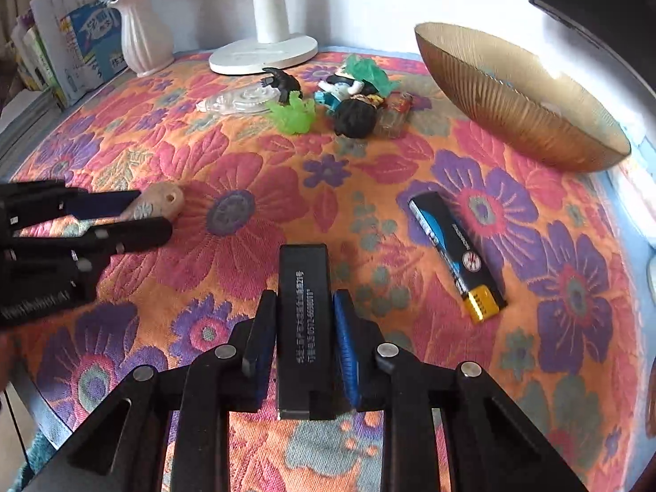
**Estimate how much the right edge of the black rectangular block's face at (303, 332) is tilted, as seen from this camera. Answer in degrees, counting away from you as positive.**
1

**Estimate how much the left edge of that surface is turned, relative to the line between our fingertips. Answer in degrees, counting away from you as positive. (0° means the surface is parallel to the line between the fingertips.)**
-1

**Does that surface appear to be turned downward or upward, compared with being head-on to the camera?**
up

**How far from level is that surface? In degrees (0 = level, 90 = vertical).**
5 deg

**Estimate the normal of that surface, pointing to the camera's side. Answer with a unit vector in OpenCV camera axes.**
(0.09, -0.59, -0.80)

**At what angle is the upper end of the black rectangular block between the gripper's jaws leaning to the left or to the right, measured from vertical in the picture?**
0 deg

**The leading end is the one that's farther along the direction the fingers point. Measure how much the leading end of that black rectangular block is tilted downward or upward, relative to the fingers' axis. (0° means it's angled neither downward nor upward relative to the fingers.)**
up by 35 deg

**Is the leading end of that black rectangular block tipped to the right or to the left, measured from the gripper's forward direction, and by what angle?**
0 deg

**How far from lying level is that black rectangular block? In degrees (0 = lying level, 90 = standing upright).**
4 deg

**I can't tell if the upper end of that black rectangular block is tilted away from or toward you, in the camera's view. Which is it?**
away

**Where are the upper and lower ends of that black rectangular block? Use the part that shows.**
(304, 244) and (305, 419)

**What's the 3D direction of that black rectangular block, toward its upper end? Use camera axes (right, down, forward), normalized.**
(-0.06, -0.80, 0.59)

